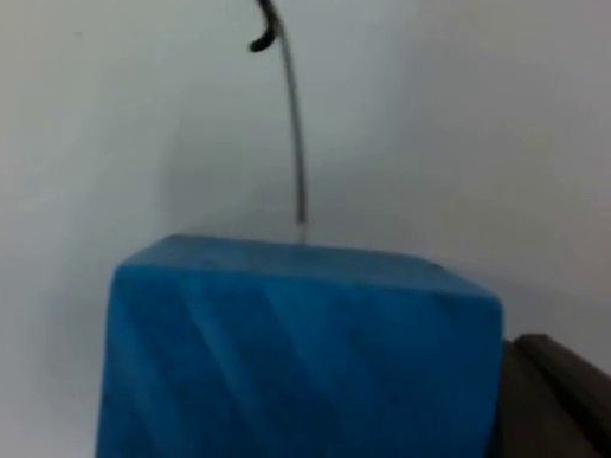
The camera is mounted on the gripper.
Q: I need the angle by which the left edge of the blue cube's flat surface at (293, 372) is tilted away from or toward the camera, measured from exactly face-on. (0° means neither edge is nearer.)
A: 2 deg toward the camera.
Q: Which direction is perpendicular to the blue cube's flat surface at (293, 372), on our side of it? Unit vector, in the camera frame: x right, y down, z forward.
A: [0.05, -0.01, -1.00]
